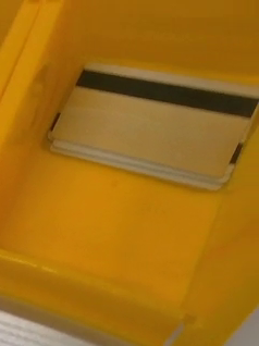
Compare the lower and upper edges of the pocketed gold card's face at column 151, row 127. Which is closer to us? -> Lower.
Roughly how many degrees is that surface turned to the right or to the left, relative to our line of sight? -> 11 deg right.
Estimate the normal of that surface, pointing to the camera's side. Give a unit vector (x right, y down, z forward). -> [0.15, -0.39, -0.91]
